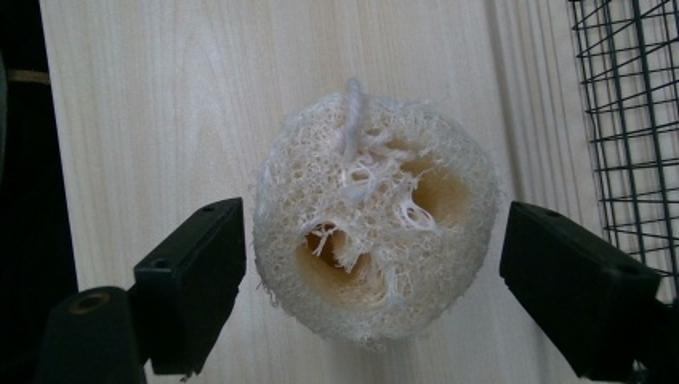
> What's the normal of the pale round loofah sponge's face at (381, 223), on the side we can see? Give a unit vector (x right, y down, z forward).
x=0.12, y=0.15, z=-0.98
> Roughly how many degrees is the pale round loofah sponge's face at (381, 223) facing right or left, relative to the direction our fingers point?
Right by 6 deg.
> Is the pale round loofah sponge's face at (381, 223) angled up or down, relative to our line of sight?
Down.
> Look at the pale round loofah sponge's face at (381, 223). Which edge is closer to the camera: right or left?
Left.
